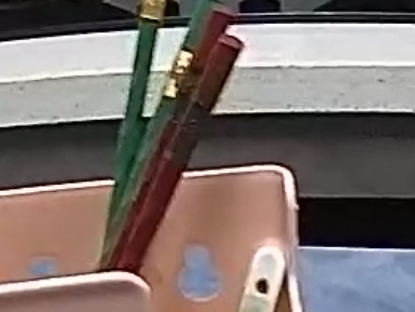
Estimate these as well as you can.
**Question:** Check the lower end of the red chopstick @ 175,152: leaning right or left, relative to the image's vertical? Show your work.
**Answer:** Ends: lower 120,270; upper 231,35
Result: left

